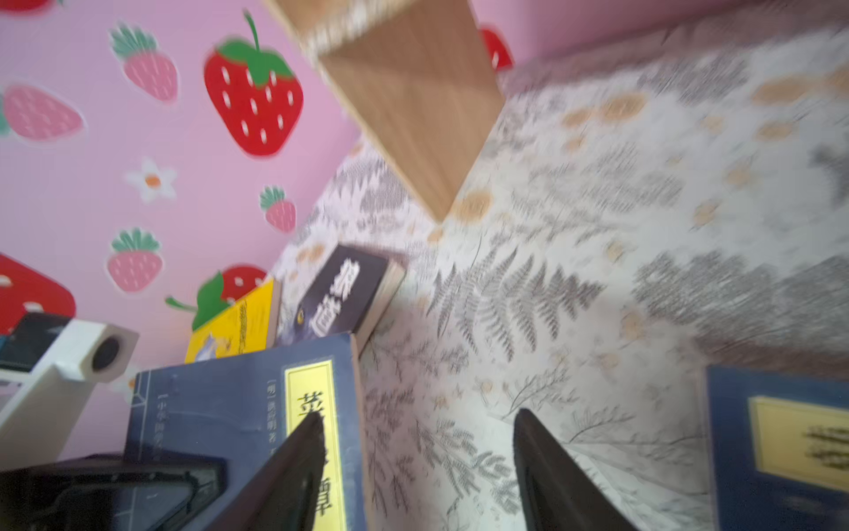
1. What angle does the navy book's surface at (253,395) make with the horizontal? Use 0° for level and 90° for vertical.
33°
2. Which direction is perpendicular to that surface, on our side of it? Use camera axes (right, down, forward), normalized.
[-0.01, -0.39, -0.92]
